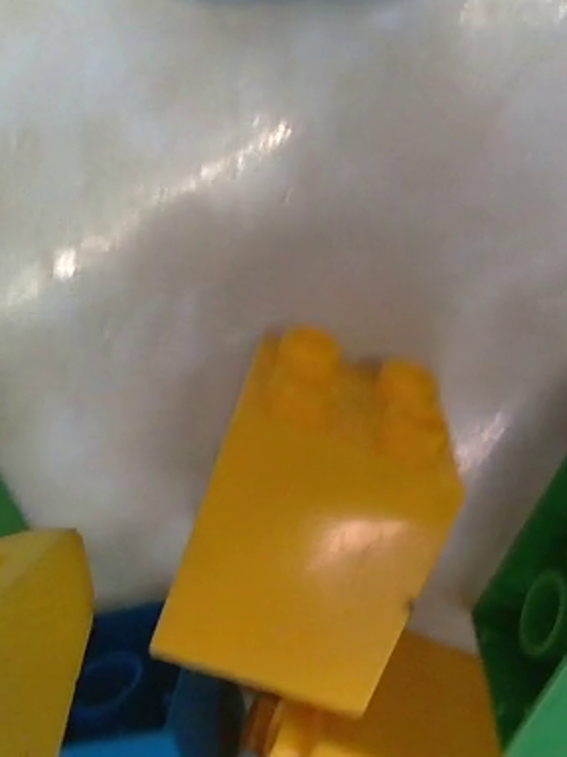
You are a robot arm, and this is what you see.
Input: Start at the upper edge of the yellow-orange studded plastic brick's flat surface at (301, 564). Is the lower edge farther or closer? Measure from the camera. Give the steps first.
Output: Normal (right, down, forward): x=-0.08, y=0.35, z=-0.93
Result: farther
